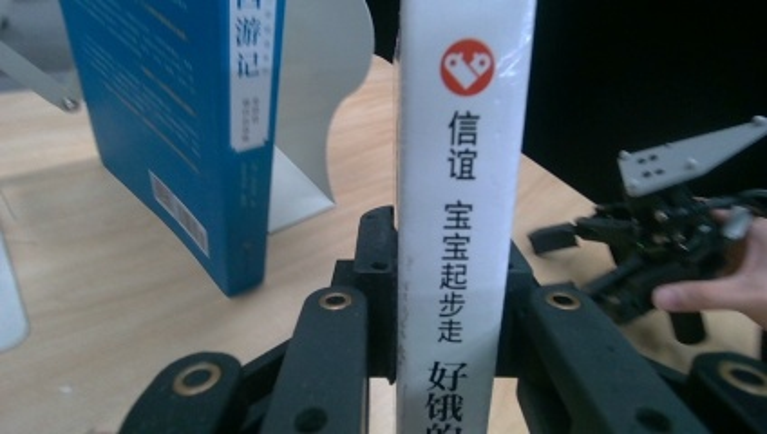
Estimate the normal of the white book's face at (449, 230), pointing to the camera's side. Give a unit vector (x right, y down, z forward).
[-0.04, 0.30, -0.95]

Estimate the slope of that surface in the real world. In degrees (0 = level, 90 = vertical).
65°

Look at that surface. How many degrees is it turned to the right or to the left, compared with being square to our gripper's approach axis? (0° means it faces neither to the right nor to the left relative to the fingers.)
2° to the left

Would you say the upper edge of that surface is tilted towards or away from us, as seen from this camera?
towards us

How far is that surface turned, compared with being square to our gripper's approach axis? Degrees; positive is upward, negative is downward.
0

